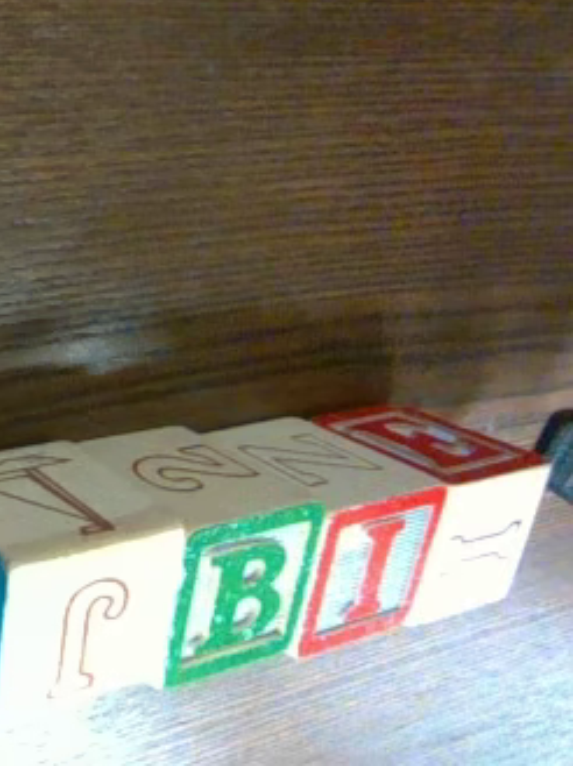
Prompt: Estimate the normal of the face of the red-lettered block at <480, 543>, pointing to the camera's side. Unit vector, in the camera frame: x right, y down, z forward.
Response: [0.74, 0.34, -0.58]

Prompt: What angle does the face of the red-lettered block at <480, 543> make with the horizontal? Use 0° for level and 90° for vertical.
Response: 1°.

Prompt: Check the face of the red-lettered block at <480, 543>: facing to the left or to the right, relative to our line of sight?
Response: Right.

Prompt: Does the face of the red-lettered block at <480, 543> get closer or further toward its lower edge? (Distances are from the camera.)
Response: Further.

